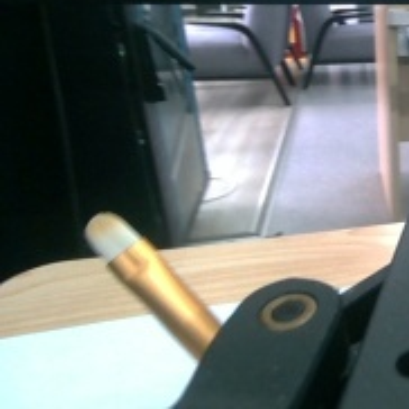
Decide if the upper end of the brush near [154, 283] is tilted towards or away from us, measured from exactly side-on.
away
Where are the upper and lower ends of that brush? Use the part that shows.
[94, 216] and [211, 347]
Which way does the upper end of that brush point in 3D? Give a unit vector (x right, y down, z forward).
(-0.60, -0.74, 0.29)
